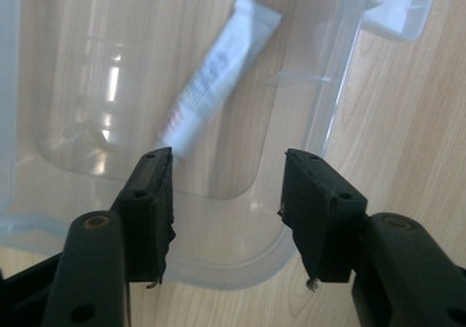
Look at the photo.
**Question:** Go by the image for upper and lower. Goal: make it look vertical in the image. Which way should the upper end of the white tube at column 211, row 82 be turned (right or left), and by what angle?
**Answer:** turn it left by 36 degrees

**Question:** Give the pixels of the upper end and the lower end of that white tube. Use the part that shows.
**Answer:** column 268, row 4 and column 161, row 151

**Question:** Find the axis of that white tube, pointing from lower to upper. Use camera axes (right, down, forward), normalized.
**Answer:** x=0.62, y=-0.77, z=-0.15

